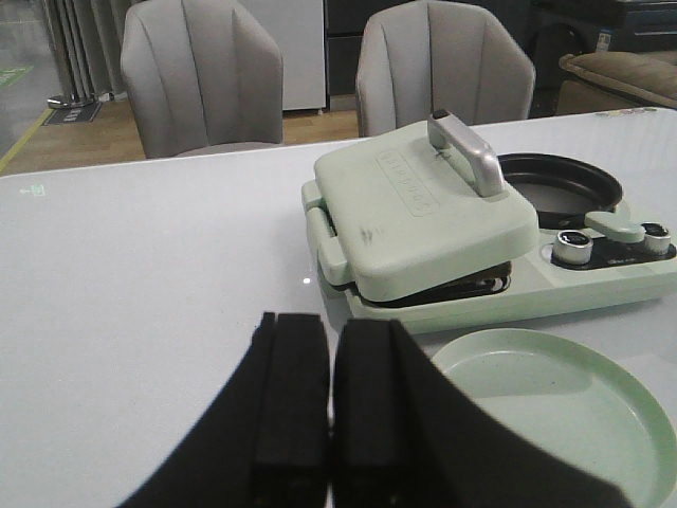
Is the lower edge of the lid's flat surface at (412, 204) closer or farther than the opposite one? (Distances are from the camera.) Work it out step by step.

Normal (right, down, forward): x=-0.27, y=-0.75, z=-0.60
Result: Closer.

